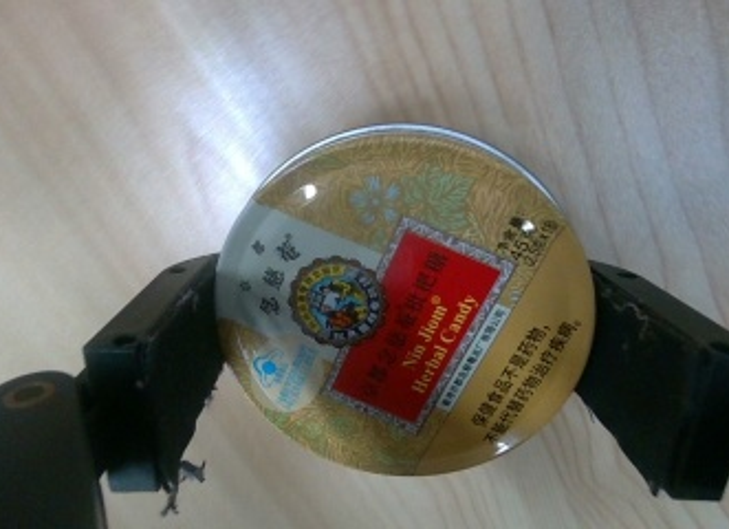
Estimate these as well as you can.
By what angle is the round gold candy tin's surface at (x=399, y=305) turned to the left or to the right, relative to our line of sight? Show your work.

Normal (right, down, forward): x=-0.06, y=0.31, z=-0.95
Result: 0°.

